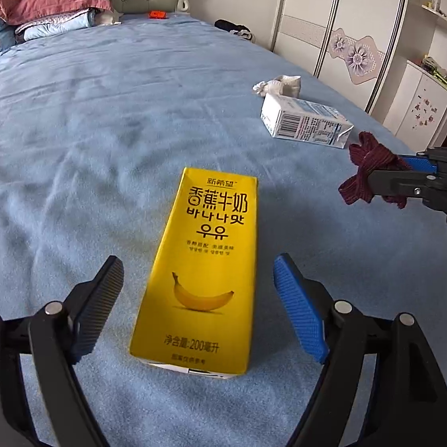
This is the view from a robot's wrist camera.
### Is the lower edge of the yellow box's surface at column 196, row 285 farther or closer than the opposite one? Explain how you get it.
Normal (right, down, forward): [0.13, -0.63, -0.76]
Result: closer

